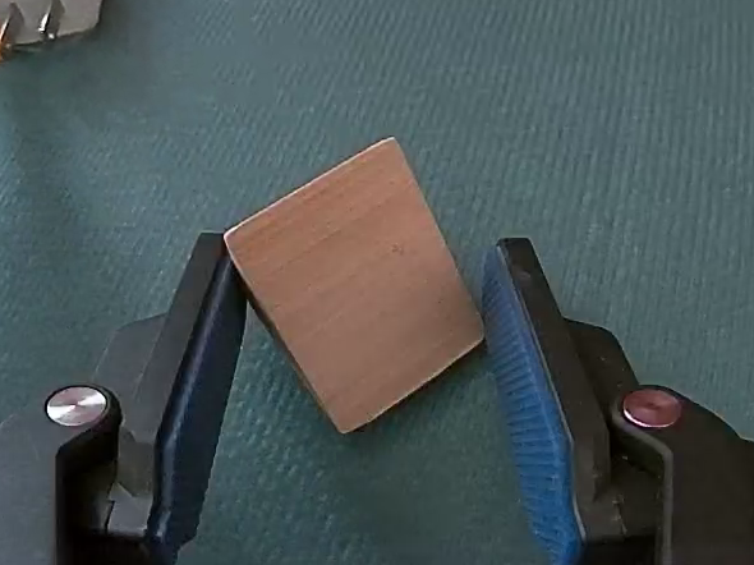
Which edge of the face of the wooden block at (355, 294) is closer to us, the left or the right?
the left edge
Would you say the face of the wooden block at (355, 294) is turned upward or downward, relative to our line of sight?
downward
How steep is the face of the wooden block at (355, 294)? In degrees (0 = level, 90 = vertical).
45°
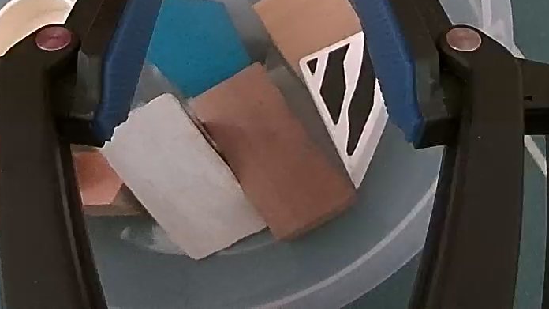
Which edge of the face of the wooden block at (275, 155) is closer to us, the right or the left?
the right edge
